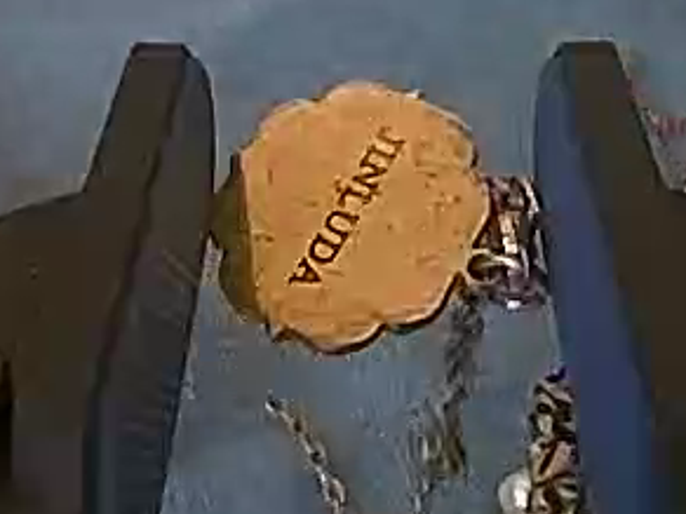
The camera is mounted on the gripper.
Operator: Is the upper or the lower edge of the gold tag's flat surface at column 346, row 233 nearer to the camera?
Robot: The lower edge
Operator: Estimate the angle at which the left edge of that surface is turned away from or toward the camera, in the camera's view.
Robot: Away from the camera by 10°
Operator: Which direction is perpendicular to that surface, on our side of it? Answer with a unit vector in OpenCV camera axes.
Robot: (-0.17, -0.19, -0.97)
